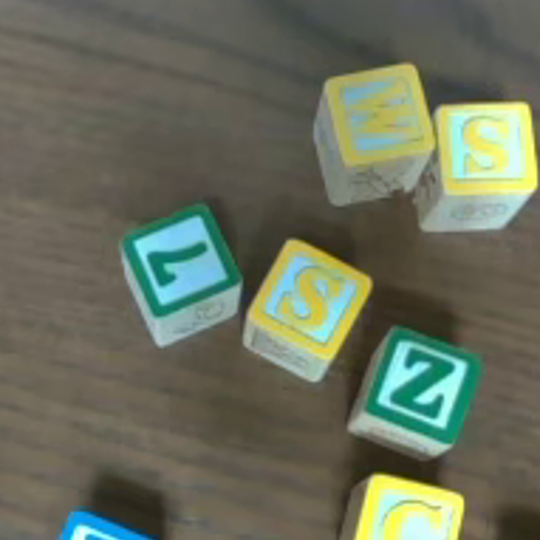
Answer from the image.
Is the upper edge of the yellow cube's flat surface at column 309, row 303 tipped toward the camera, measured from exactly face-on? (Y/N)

N

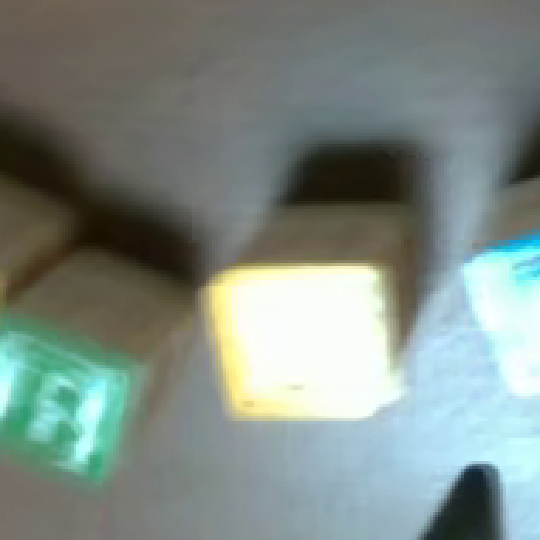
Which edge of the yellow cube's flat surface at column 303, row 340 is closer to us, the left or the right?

Right

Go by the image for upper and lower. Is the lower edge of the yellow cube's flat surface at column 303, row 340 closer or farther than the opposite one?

Farther

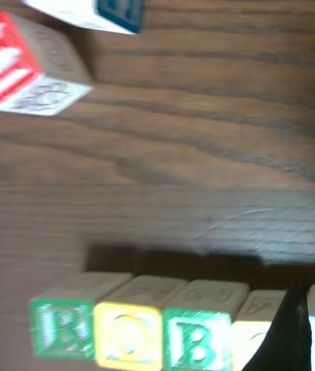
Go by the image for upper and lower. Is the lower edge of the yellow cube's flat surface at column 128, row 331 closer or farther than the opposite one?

Farther

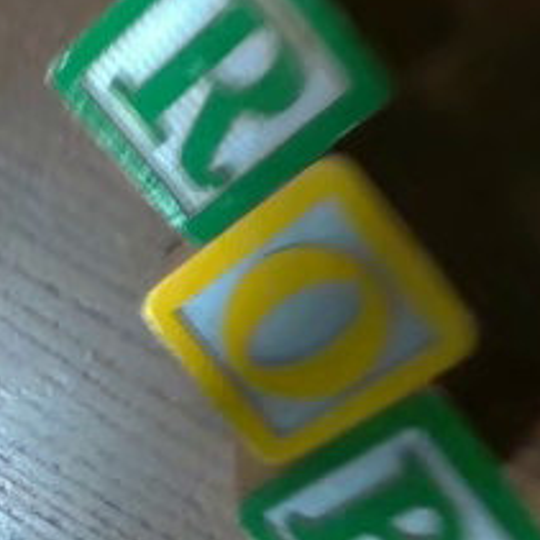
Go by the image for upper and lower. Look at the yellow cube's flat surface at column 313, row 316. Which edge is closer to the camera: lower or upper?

Upper

